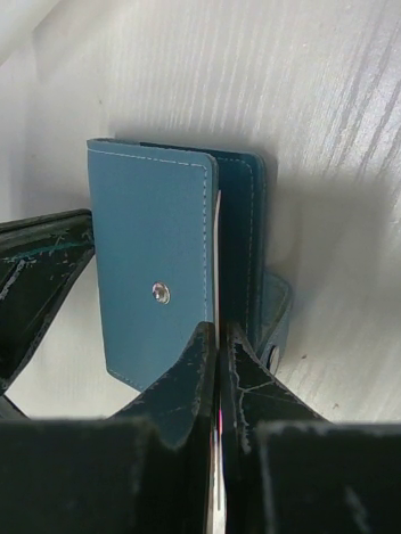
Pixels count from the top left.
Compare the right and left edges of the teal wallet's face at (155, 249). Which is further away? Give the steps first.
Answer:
Normal (right, down, forward): x=-0.67, y=0.27, z=-0.69
Result: The left edge.
